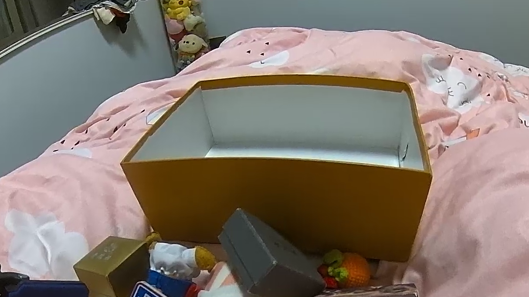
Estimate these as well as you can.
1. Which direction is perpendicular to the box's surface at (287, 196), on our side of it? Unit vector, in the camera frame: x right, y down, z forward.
[-0.25, 0.52, -0.81]
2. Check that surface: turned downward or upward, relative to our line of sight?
down
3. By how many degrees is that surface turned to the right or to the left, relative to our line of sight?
15° left
